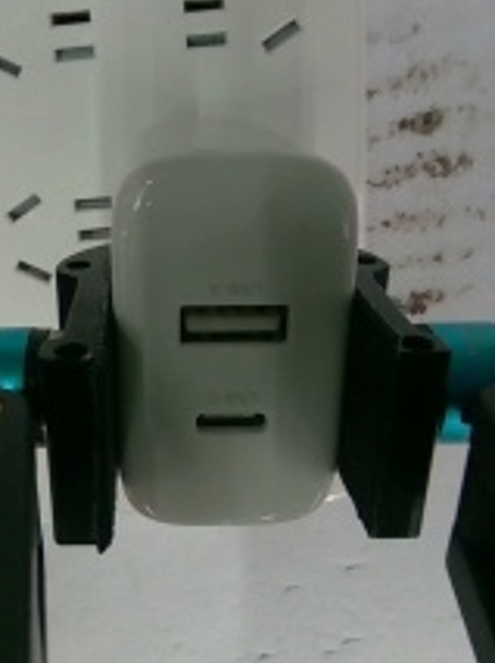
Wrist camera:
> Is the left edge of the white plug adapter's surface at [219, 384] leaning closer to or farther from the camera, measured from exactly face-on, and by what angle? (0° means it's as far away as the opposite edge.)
closer by 7°
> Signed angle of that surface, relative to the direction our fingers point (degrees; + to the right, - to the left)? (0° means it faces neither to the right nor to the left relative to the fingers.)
0
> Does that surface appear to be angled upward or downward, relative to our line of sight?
down
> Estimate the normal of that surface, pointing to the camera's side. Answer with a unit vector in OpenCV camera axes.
[0.15, 0.30, -0.94]
